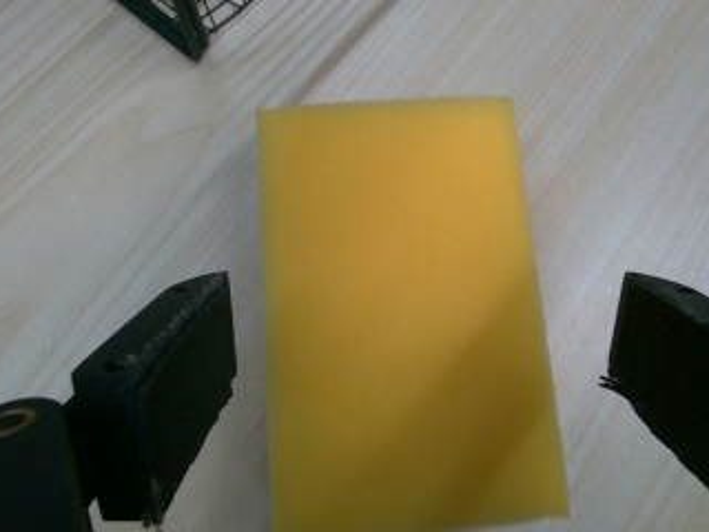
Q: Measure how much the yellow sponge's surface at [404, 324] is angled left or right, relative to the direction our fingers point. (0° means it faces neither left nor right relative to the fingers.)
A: 3° right
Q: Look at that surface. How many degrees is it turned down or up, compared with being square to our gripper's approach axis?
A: 29° up
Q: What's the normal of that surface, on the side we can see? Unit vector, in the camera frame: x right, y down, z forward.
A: x=0.00, y=-0.19, z=-0.98
